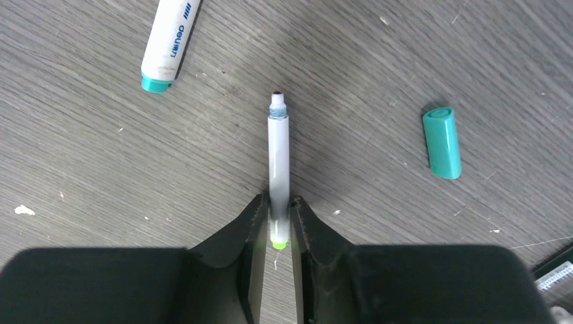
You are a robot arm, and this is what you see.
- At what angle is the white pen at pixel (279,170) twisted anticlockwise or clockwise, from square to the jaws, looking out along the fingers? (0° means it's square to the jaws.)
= anticlockwise by 1 degree
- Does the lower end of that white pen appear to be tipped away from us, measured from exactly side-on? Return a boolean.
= true
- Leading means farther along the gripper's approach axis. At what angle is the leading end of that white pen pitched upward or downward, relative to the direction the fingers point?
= upward by 65 degrees
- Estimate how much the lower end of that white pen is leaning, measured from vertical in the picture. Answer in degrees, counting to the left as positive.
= -1
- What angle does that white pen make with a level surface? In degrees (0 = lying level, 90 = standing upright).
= 3 degrees
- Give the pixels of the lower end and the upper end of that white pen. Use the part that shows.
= (280,249) and (277,91)
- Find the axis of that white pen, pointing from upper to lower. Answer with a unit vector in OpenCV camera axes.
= (0.01, 0.91, 0.41)
